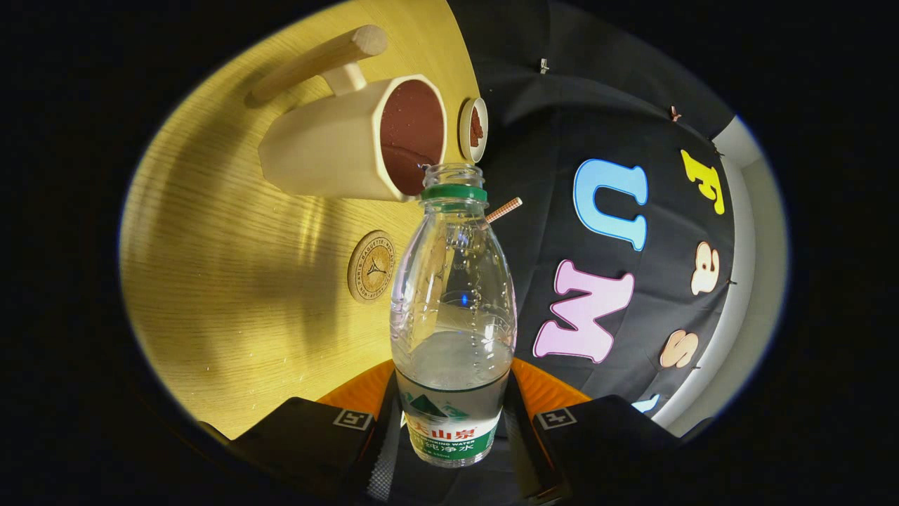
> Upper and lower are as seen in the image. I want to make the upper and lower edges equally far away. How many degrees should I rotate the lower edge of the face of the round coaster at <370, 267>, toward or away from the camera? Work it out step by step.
Normal (right, down, forward): [0.95, 0.03, -0.30]
Result: turn it 5 degrees toward the camera
